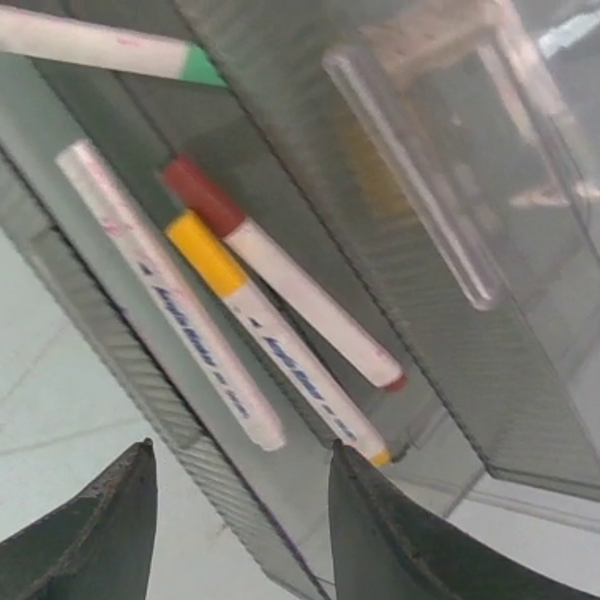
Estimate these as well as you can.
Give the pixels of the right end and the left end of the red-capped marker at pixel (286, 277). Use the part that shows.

(401, 388) and (169, 165)

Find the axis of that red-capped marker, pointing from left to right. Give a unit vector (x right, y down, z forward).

(0.67, 0.64, 0.36)

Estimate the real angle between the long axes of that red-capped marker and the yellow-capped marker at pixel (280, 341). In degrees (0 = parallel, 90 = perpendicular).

8°.

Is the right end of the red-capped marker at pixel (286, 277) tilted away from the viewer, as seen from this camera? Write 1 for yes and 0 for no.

1

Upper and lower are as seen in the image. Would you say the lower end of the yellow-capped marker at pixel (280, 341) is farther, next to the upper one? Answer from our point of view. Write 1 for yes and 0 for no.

1

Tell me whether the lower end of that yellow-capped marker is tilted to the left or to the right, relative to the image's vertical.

Right.

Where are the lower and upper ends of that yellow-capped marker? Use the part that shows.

(383, 464) and (177, 218)

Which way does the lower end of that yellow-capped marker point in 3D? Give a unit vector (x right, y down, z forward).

(0.60, 0.74, 0.31)

